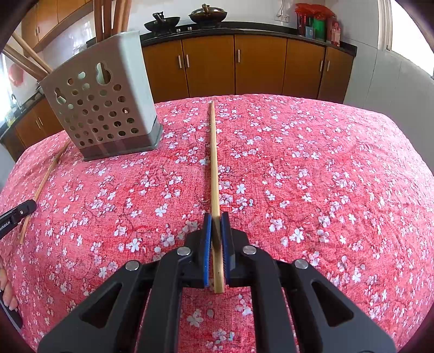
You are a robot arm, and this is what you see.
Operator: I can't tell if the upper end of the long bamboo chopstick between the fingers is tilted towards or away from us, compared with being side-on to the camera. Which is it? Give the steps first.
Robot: Ends: upper [212, 101]; lower [219, 293]
Axis, lower to upper (right, down, forward): (-0.04, -0.77, 0.63)
Result: Away from us.
